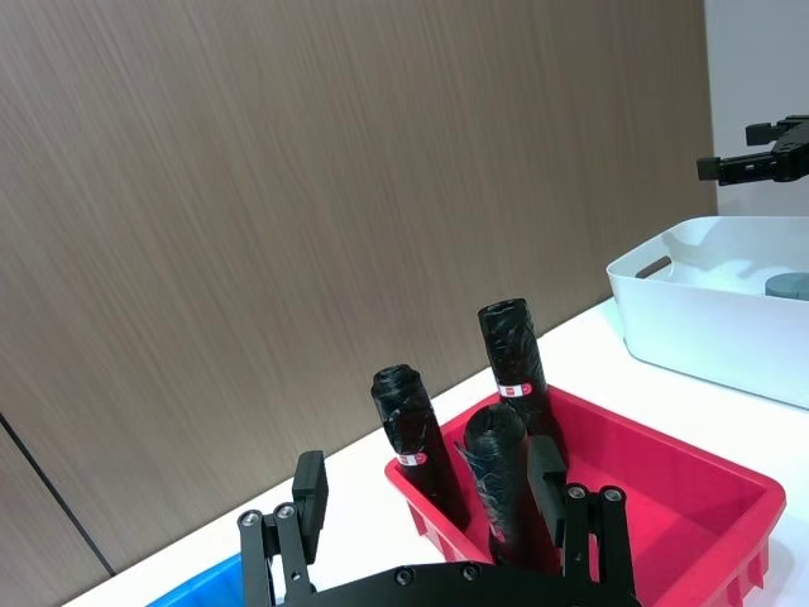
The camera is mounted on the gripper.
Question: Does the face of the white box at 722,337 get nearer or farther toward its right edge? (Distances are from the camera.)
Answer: Nearer.

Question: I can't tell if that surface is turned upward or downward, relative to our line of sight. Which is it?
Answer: Down.

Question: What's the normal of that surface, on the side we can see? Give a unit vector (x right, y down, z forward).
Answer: x=-0.80, y=0.47, z=-0.37

